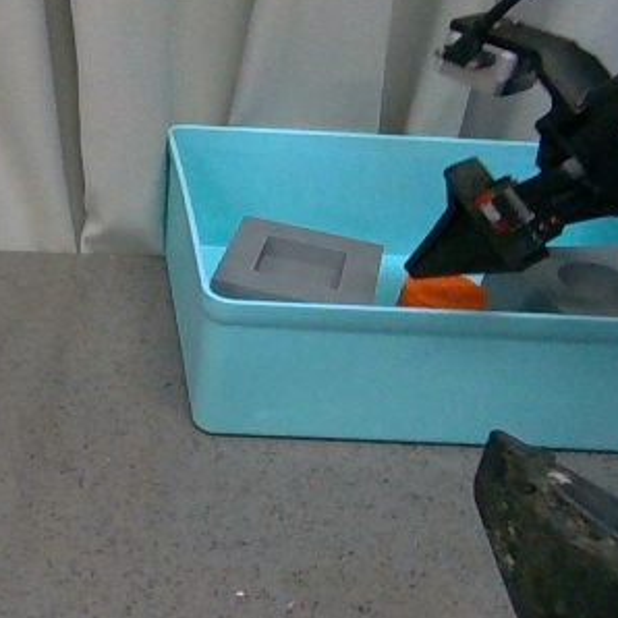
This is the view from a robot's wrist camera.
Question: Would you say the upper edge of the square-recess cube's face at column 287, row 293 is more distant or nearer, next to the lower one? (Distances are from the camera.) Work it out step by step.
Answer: Normal (right, down, forward): (0.22, -0.81, -0.54)
Result: more distant

